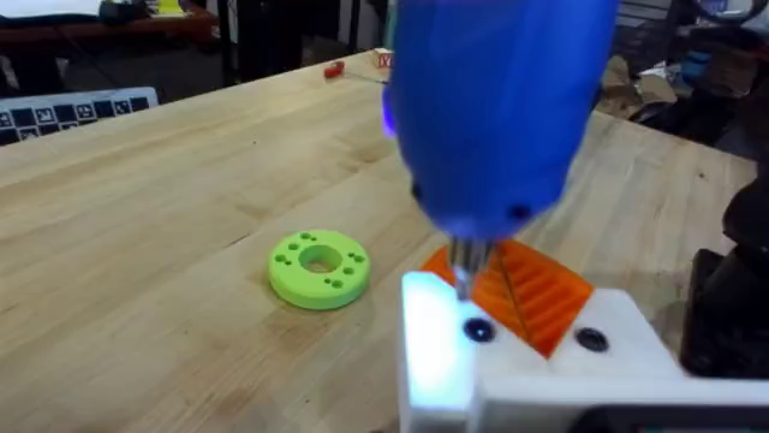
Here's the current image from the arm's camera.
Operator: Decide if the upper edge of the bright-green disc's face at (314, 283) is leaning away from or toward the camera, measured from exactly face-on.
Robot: away
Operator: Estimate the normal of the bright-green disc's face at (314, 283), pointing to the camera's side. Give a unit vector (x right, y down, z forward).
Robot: (0.13, -0.80, -0.59)
